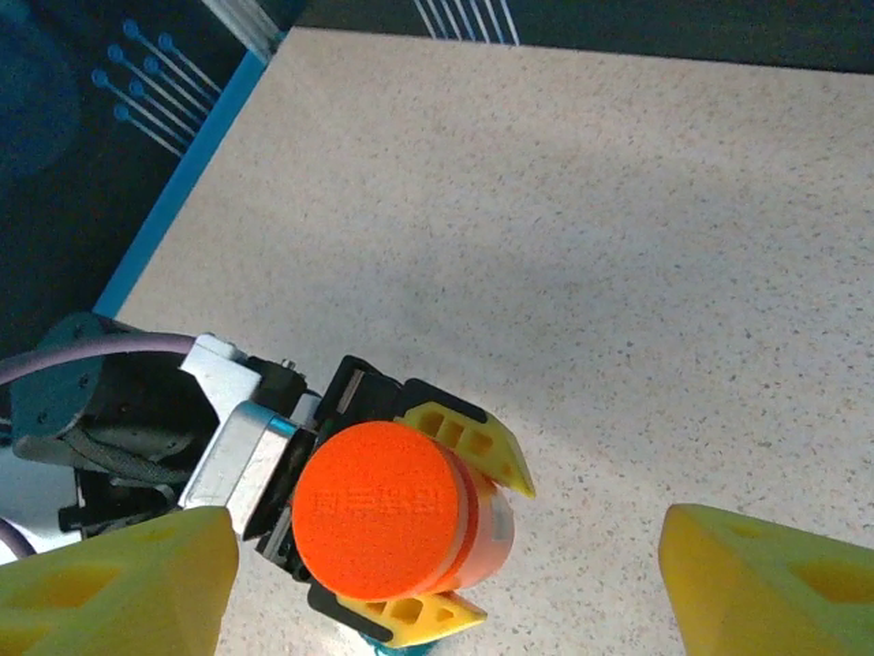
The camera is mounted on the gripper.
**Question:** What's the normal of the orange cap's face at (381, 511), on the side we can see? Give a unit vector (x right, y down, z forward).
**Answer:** [-0.18, -0.33, -0.93]

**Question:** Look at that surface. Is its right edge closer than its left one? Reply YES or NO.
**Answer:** YES

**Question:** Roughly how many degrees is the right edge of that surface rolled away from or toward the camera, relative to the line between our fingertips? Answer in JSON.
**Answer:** {"direction": "toward", "degrees": 9}

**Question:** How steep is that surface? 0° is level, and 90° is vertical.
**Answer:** 15°.

